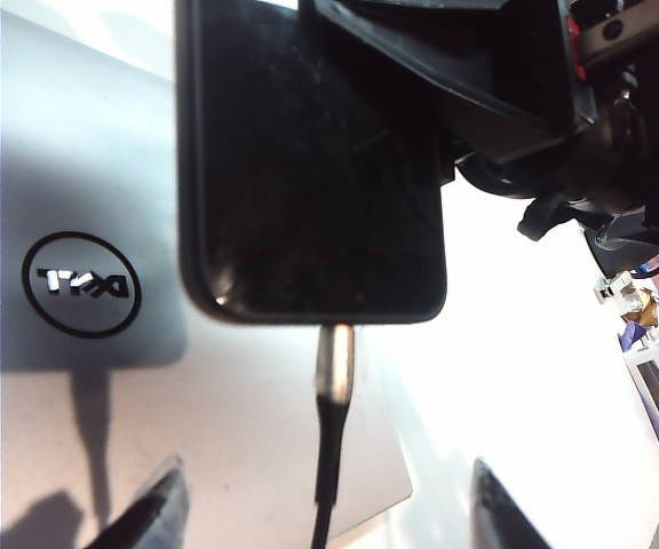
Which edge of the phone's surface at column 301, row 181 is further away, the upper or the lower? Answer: The upper edge
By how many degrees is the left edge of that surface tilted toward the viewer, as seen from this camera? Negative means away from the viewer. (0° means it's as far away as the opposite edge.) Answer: 35
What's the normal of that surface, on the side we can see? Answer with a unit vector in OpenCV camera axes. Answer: (0.59, -0.17, -0.79)
